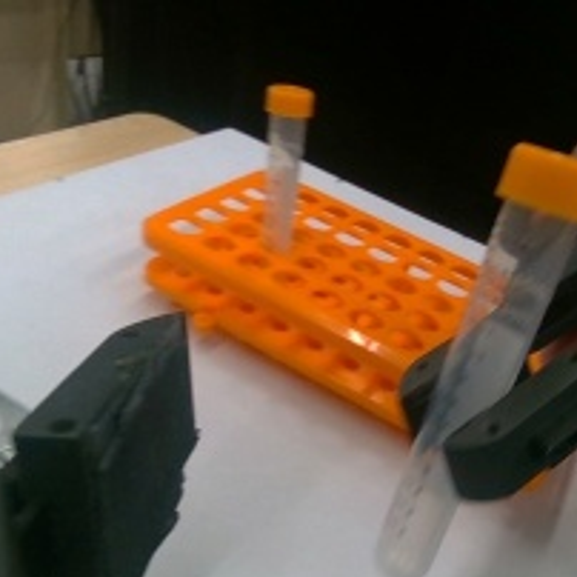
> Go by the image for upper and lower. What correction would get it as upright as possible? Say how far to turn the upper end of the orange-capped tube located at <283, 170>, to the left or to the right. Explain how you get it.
Ends: upper <291, 85>; lower <276, 250>
Axis, lower to upper (right, down, forward): (0.09, -0.90, -0.43)
Up: (0.18, -0.81, -0.55)
Result: turn it right by 5 degrees
